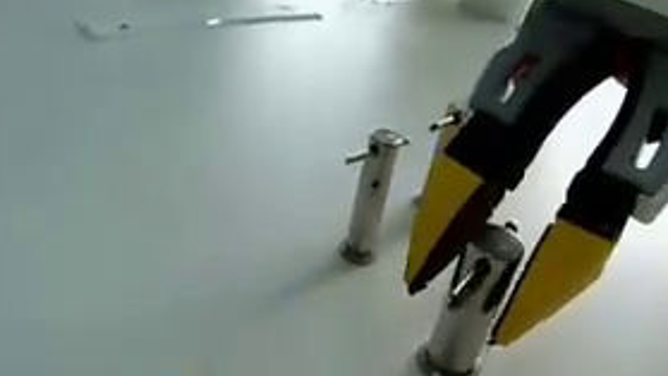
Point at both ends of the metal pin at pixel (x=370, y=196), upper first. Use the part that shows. (x=386, y=129) and (x=356, y=264)
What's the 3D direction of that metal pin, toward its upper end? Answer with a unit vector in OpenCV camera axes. (0.15, -0.83, -0.54)
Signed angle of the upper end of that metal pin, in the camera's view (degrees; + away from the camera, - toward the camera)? -33
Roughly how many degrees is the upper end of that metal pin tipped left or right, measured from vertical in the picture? Right by 13°
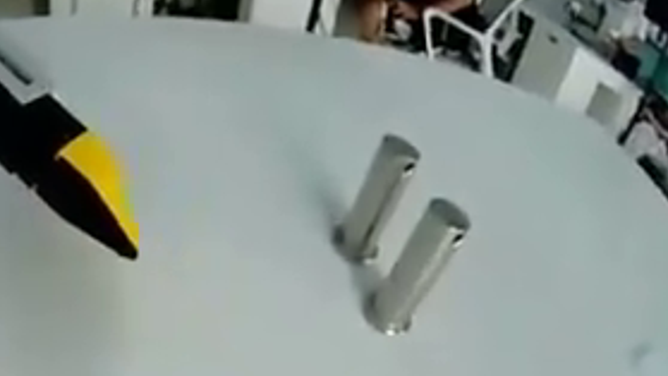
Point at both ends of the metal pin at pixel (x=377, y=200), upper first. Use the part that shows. (x=405, y=140) and (x=346, y=259)
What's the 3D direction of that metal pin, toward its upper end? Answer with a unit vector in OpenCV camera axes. (0.37, -0.79, -0.49)
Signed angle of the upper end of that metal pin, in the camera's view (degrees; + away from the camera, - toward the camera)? -29
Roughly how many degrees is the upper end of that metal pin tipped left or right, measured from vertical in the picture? Right by 27°
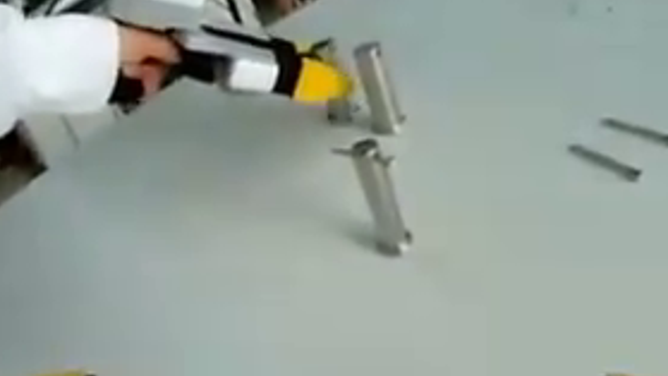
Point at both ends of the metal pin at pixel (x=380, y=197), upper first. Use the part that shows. (x=364, y=139) and (x=397, y=254)
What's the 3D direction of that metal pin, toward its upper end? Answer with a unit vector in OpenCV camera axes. (-0.28, -0.78, -0.56)
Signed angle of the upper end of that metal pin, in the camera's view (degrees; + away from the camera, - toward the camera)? -37
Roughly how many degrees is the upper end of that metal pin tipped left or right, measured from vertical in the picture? Left by 16°
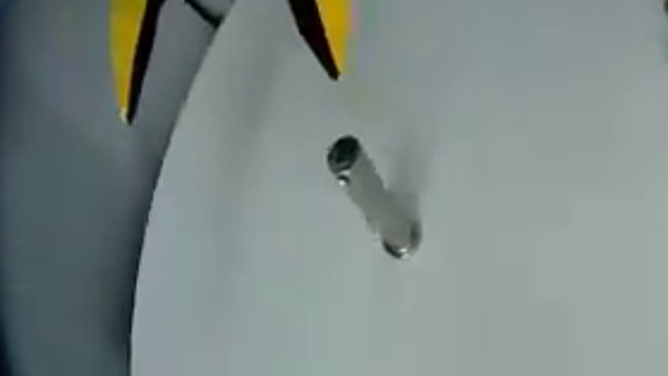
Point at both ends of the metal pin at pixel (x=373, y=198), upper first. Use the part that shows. (x=335, y=142) and (x=414, y=251)
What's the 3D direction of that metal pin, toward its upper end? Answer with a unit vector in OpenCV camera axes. (-0.45, -0.51, -0.74)
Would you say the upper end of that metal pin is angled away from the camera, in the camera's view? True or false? False
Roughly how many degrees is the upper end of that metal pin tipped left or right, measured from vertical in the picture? Left by 36°
